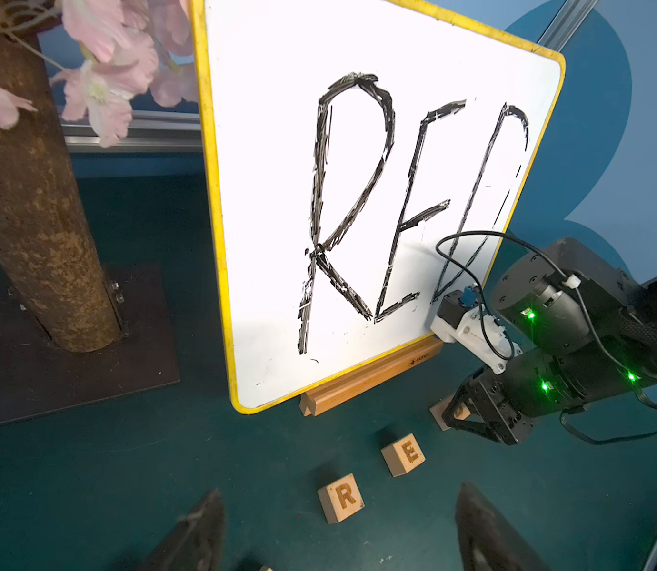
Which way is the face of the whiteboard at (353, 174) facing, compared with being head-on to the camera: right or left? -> right
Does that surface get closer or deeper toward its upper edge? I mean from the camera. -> closer
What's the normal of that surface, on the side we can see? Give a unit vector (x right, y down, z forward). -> (0.55, 0.46, -0.70)
